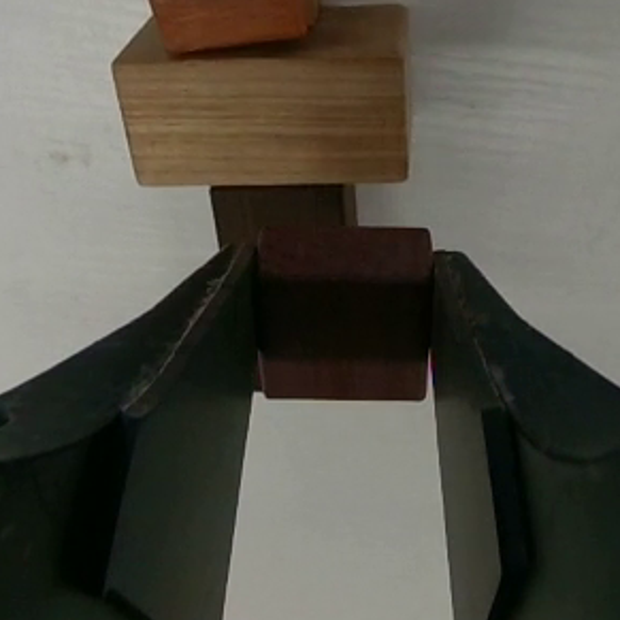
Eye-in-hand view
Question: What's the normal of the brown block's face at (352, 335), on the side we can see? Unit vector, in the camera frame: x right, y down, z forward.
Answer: (-0.11, 0.59, -0.80)

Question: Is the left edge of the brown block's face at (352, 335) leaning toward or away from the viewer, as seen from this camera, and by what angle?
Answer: Away by 5 degrees

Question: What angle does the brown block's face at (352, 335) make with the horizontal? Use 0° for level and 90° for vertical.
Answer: 3 degrees

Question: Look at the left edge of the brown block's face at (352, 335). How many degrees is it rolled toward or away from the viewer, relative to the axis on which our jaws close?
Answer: Away by 2 degrees

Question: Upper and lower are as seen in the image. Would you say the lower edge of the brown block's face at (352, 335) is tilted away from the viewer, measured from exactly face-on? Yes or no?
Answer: Yes

